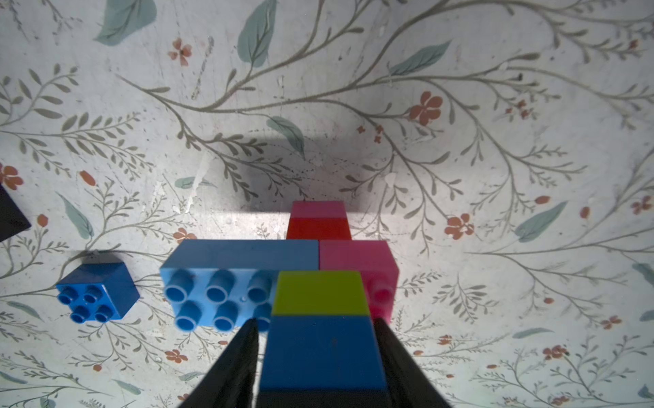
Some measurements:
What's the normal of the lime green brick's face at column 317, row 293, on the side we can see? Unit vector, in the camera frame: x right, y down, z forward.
(0.06, -0.88, -0.47)
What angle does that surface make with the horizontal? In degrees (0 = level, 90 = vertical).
88 degrees.
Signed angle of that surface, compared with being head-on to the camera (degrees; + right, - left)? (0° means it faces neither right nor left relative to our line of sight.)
3
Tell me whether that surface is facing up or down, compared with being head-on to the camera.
Up.
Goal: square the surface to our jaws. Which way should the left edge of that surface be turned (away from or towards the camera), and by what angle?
Turn it away from the camera by 2 degrees.
